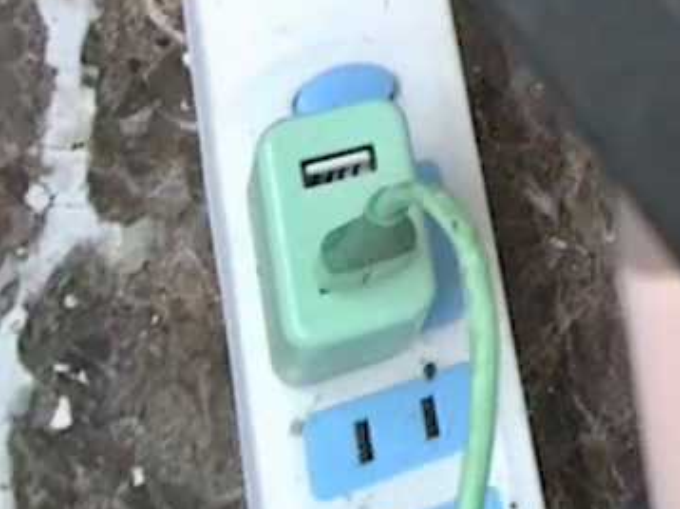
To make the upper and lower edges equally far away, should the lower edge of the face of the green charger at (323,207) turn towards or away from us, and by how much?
Turn it away from us by 13°
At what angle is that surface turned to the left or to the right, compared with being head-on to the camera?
Right by 6°
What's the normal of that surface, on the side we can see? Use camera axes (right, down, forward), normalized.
x=0.12, y=-0.20, z=-0.97
